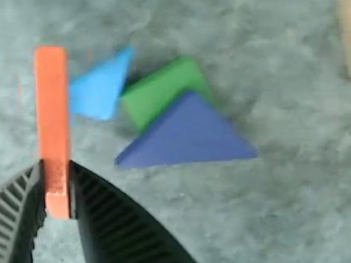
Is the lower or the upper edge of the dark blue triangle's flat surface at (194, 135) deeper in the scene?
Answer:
lower
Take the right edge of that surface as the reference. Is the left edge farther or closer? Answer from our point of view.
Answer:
closer
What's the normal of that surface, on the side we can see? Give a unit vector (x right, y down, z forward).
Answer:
[0.17, 0.48, -0.86]
